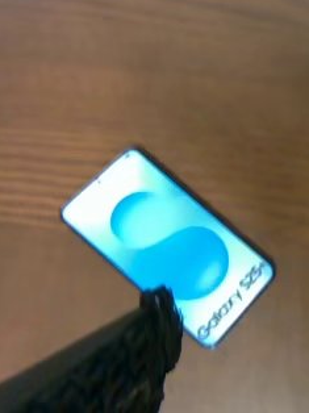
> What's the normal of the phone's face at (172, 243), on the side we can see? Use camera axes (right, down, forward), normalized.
(-0.29, -0.25, -0.92)
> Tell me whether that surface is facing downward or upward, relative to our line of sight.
up
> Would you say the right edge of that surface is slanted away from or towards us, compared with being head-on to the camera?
towards
